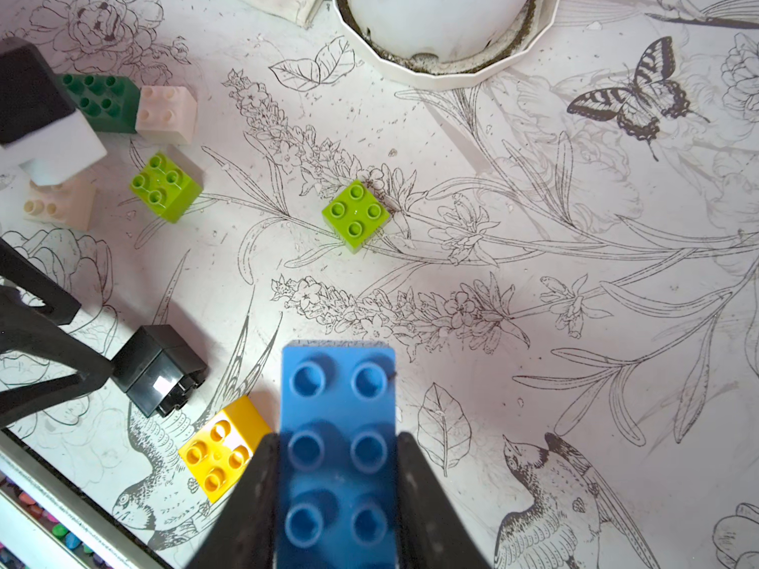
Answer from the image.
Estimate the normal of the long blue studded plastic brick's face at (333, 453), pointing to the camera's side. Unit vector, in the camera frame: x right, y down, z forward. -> (0.17, -0.18, -0.97)
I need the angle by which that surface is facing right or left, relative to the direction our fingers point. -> Right by 4 degrees.
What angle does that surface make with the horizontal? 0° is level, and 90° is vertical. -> 7 degrees.
